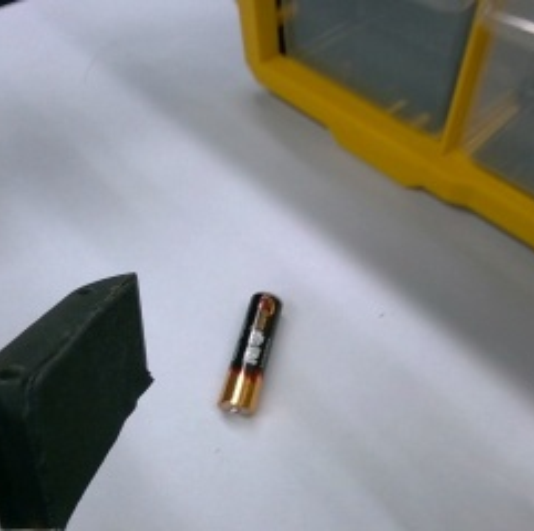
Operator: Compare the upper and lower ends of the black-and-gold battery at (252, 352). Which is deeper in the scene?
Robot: The upper end.
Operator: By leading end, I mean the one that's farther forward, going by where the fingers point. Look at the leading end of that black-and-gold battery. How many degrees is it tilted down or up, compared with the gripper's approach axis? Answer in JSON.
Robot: {"direction": "up", "degrees": 40}
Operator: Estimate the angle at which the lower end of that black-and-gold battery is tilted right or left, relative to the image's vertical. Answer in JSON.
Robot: {"direction": "left", "degrees": 15}
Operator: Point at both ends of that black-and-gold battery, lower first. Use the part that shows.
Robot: (236, 414) and (267, 293)
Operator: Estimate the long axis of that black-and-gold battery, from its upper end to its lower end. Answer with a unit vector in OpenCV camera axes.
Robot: (-0.23, 0.84, -0.50)
